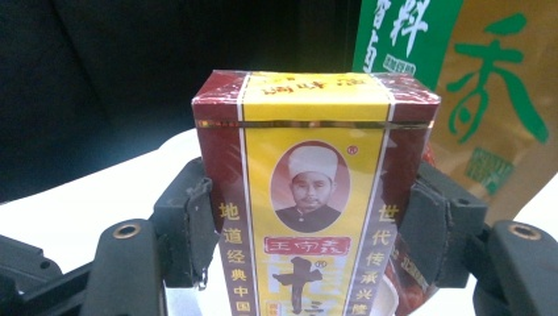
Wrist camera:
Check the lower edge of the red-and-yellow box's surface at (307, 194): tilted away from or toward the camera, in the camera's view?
Away from the camera.

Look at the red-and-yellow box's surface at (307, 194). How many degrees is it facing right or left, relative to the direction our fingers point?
1 deg left.

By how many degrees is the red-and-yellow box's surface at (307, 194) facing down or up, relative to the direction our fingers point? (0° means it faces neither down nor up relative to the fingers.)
10 deg down.

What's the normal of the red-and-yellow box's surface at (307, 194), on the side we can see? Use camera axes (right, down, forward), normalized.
[-0.02, 0.46, -0.89]

